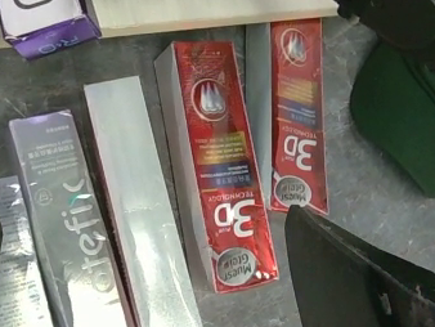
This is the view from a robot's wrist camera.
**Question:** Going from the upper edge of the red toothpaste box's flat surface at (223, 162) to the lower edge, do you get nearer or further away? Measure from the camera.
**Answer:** nearer

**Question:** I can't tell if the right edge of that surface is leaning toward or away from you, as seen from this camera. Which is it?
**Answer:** away

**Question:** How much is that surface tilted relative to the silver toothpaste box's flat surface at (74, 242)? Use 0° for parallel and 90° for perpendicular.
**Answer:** 3°

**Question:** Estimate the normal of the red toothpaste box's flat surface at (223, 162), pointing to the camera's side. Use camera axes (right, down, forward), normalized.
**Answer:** [0.44, -0.19, -0.88]

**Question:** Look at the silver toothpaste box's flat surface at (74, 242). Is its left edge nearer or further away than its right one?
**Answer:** nearer

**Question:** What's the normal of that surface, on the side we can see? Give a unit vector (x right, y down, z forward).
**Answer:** [0.46, -0.23, -0.86]

